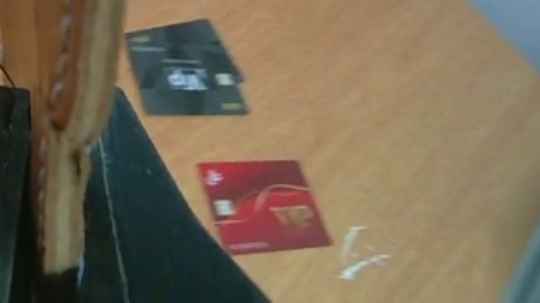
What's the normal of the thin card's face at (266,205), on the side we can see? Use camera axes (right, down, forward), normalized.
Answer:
[0.60, -0.42, -0.68]
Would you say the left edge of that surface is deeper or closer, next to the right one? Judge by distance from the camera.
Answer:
Closer
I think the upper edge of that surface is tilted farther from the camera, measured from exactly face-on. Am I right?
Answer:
Yes
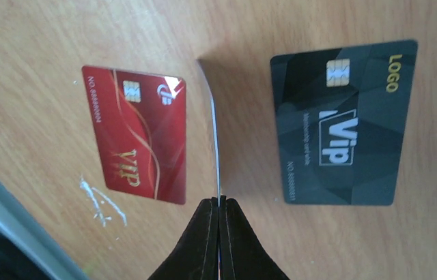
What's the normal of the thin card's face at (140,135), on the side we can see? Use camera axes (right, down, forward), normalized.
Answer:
[-0.21, 0.56, -0.80]
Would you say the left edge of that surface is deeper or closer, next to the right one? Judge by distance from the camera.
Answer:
Deeper
